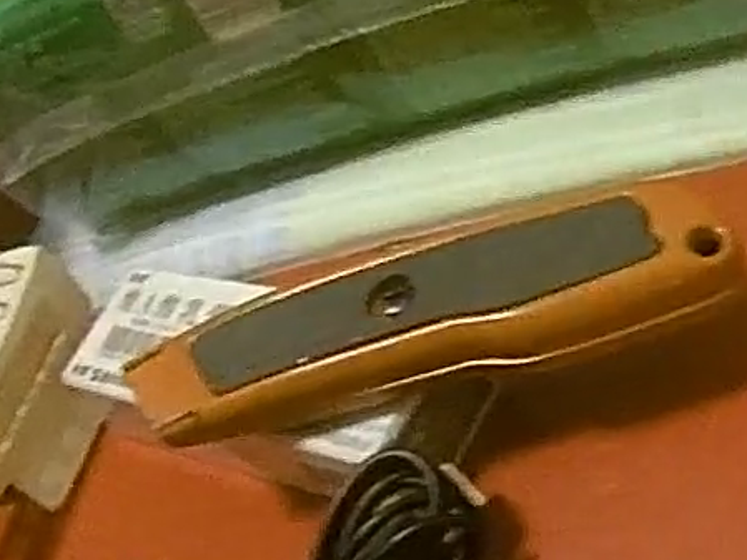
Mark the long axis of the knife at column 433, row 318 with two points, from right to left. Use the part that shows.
column 737, row 236 and column 135, row 411

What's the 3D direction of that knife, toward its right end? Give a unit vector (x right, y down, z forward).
x=0.90, y=-0.26, z=-0.36

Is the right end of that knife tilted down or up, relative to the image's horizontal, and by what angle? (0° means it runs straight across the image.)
16° up

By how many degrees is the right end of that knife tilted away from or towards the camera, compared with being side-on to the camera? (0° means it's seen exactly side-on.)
20° towards

